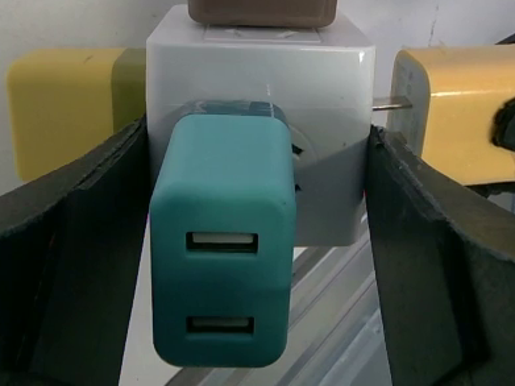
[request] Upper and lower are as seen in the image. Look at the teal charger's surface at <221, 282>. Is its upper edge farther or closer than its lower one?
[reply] closer
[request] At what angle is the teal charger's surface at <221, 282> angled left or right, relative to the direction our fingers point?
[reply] right by 4°
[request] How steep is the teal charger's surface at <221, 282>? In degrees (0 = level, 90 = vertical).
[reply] 44°
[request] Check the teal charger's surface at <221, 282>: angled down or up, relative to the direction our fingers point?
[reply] up
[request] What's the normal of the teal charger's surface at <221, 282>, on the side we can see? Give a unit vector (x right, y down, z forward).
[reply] x=-0.01, y=0.49, z=-0.87
